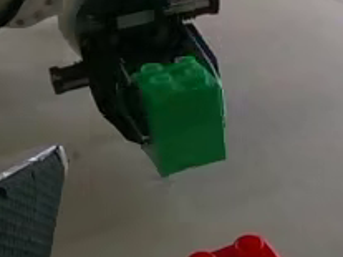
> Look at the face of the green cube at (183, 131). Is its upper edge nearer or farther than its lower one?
Nearer
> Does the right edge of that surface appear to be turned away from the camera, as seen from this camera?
Yes
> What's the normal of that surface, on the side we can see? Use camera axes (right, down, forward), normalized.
[0.20, 0.48, -0.85]
